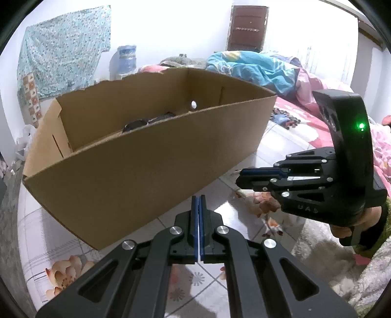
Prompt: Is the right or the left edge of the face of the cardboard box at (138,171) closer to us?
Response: The left edge

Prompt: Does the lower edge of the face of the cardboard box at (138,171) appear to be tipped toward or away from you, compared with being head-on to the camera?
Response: Away from me

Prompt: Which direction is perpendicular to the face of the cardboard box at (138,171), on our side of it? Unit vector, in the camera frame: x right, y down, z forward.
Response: (0.65, 0.58, -0.50)

